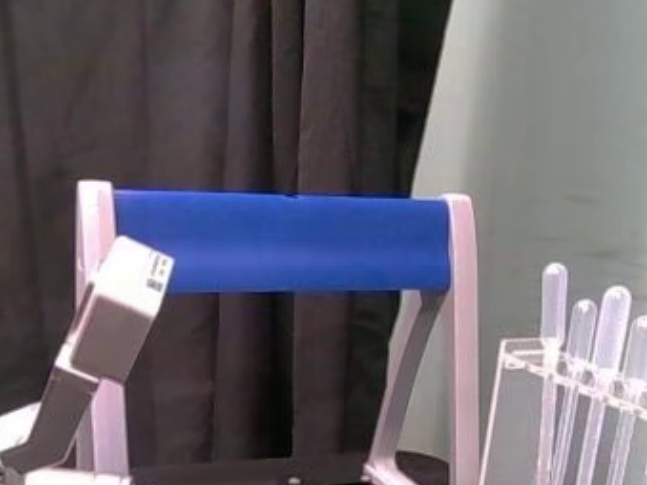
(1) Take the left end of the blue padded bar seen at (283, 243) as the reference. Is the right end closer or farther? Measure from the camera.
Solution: farther
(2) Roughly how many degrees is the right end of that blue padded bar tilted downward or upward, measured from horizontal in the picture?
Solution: 1° down
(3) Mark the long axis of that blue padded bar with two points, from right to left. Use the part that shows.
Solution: (452, 247) and (115, 240)
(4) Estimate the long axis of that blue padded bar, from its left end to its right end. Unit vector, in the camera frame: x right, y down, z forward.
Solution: x=0.90, y=0.03, z=0.43
